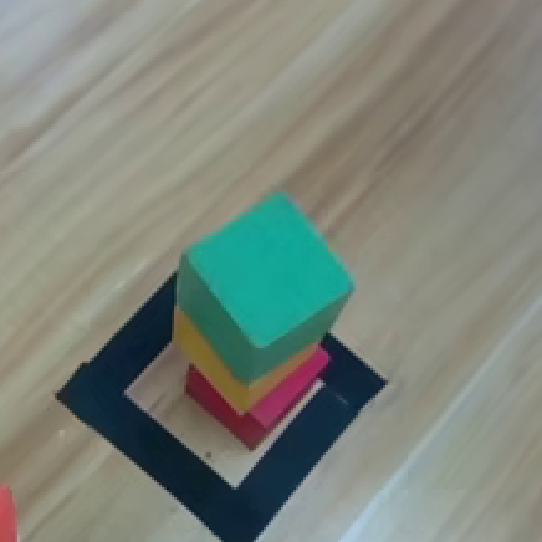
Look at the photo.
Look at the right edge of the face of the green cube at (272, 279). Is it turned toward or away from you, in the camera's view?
away
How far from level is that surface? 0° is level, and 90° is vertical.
1°
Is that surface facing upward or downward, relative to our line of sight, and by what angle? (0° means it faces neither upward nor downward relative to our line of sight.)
23° up
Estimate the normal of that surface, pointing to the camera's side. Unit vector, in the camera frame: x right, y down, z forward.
[0.17, -0.40, -0.90]
